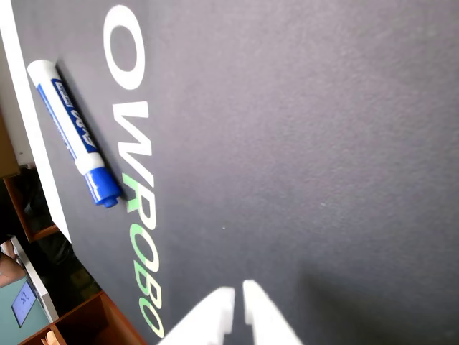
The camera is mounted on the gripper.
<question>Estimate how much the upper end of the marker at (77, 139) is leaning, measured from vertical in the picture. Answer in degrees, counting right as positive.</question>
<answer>-28</answer>
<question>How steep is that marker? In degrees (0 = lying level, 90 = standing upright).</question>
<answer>1 deg</answer>
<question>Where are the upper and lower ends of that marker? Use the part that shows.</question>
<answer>(37, 60) and (113, 205)</answer>
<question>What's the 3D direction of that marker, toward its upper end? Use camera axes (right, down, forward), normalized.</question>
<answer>[-0.49, -0.87, 0.06]</answer>
